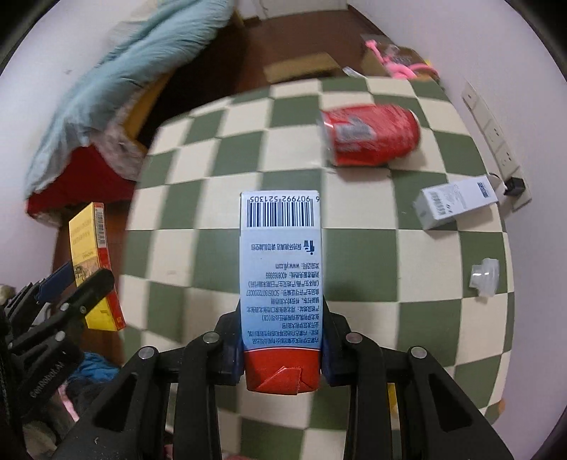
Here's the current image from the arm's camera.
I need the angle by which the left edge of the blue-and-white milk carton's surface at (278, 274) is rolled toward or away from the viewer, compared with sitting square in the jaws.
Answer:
away by 3 degrees
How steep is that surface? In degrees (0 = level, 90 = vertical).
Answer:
16 degrees
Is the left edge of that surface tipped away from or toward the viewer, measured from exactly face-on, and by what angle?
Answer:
away by 4 degrees
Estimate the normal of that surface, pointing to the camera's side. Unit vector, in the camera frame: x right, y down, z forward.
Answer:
x=-0.04, y=-0.11, z=-0.99
